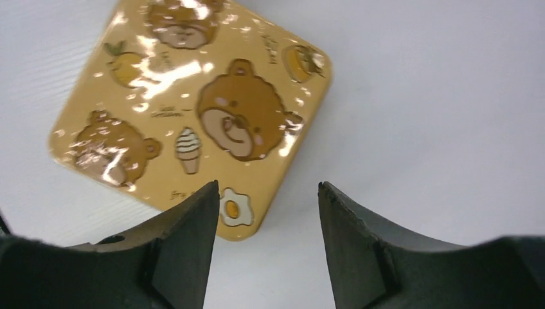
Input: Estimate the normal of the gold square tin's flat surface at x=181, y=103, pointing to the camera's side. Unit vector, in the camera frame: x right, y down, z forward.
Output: (0.15, 0.05, -0.99)
